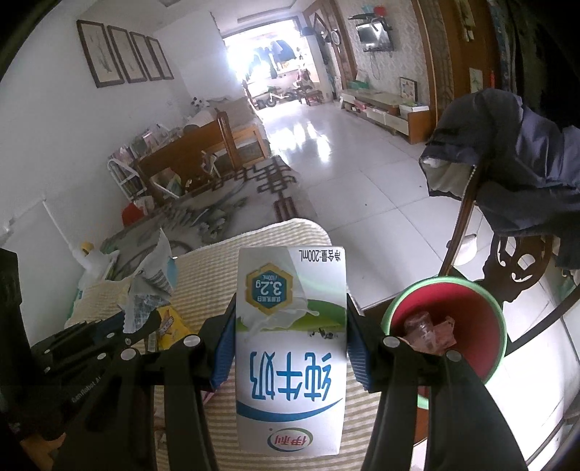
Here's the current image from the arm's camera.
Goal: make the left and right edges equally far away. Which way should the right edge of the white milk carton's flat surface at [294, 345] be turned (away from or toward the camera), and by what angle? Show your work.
Normal (right, down, forward): (-0.10, -0.40, -0.91)
Result: Turn it 5 degrees away from the camera
